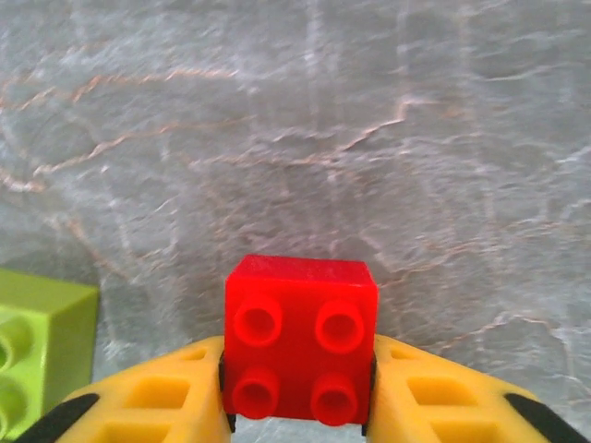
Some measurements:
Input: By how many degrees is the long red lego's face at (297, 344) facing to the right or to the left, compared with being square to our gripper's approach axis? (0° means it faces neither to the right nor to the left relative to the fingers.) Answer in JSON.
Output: {"direction": "left", "degrees": 2}
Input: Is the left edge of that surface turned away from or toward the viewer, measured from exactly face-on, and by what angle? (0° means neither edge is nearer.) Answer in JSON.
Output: {"direction": "away", "degrees": 2}
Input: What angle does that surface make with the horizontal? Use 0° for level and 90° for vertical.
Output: 2°
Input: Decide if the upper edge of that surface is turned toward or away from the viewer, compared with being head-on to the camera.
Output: toward
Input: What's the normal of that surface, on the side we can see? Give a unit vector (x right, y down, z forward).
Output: (-0.04, 0.11, -0.99)
